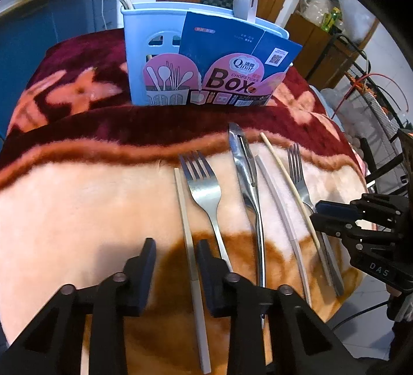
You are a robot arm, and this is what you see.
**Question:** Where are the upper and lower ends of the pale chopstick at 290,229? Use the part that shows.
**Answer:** 256,155 and 310,307

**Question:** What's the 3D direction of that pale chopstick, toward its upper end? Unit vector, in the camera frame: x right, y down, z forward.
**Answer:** x=-0.36, y=-0.89, z=0.29

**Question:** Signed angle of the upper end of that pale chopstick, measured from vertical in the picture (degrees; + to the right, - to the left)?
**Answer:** -19

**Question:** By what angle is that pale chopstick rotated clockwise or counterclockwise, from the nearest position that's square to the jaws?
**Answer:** 22° CCW

